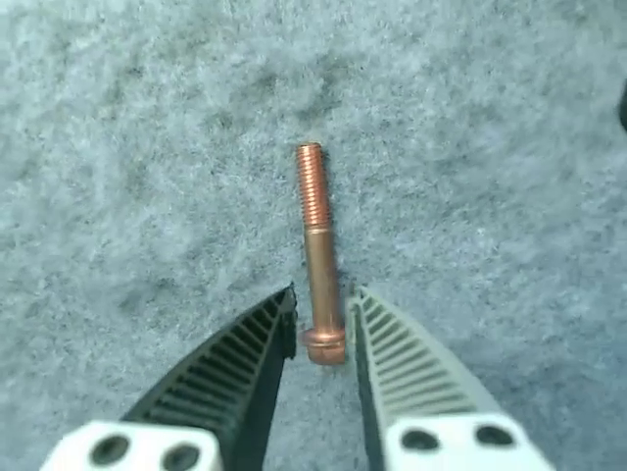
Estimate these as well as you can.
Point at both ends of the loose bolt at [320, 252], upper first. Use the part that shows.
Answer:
[308, 143] and [331, 364]
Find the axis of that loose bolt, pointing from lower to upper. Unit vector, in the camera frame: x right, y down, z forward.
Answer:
x=-0.10, y=-0.99, z=-0.02
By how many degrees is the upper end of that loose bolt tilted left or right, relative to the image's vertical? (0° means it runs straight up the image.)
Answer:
Left by 6°
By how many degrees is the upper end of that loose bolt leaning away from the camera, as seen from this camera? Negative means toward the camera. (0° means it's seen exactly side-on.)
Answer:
-4
